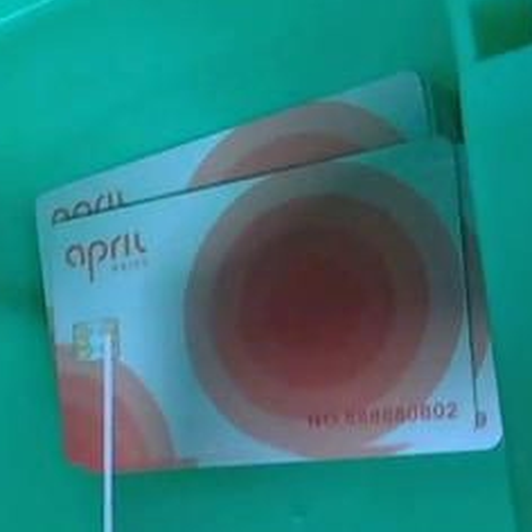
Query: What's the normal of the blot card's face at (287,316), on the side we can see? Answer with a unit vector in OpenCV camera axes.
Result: [-0.36, -0.14, -0.92]
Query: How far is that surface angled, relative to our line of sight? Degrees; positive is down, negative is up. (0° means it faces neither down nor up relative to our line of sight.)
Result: -6
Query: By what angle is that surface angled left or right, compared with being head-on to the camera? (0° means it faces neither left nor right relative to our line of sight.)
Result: left by 20°
